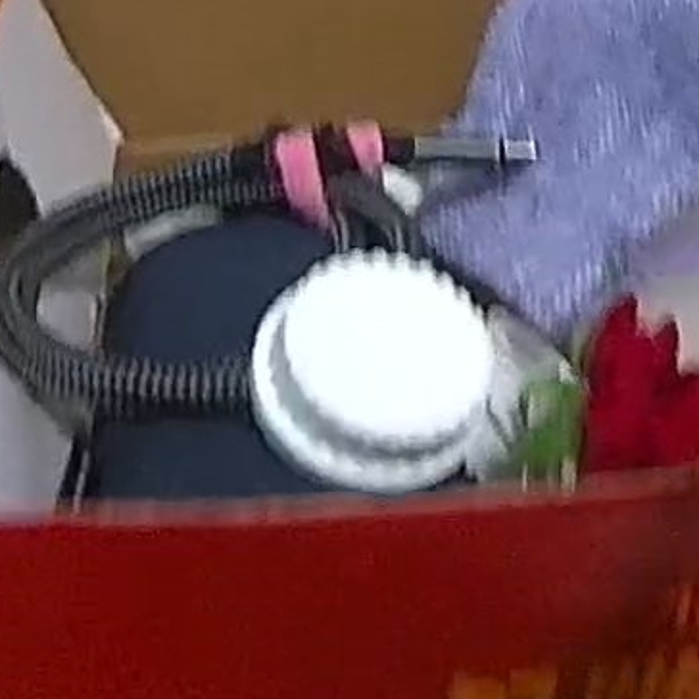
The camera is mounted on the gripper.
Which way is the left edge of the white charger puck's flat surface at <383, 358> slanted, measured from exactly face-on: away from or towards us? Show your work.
Normal (right, down, forward): (0.24, -0.50, -0.83)
Result: Towards

